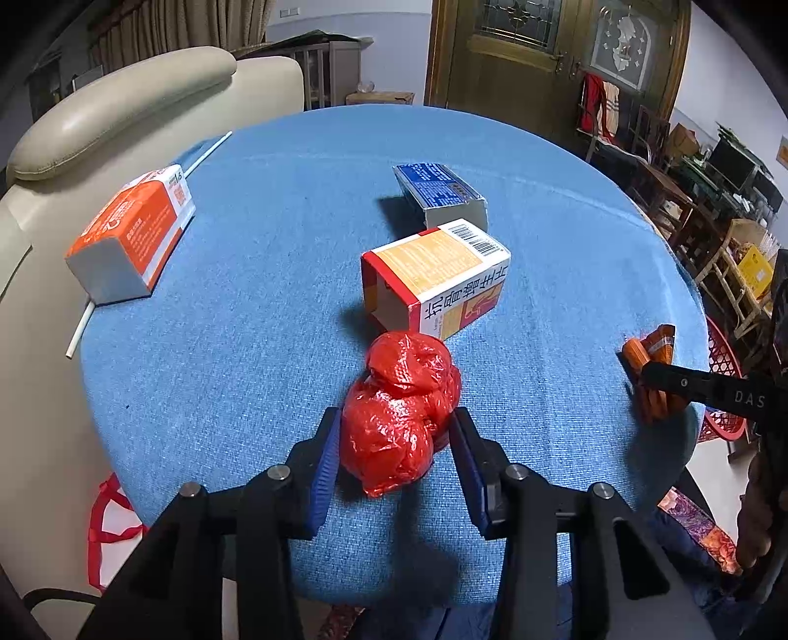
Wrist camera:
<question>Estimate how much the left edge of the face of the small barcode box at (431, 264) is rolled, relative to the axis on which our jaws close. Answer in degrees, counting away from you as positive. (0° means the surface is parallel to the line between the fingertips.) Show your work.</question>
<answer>Normal (right, down, forward): [0.06, -0.60, -0.80]
Line between the fingertips: [1.00, 0.01, 0.01]
Result: -3</answer>
